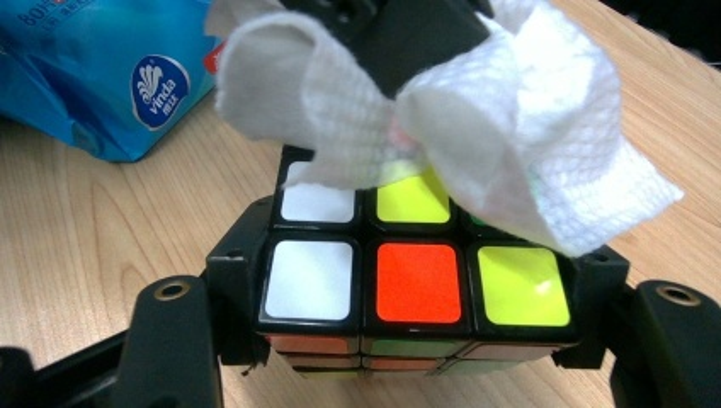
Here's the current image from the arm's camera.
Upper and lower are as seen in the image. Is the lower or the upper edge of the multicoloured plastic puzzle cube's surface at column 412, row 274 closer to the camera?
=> lower
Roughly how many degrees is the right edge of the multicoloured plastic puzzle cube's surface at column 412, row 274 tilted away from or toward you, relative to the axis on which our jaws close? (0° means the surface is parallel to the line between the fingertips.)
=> 0 deg
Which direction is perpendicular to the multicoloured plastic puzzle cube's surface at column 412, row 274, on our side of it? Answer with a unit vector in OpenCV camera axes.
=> [0.02, -0.49, -0.87]
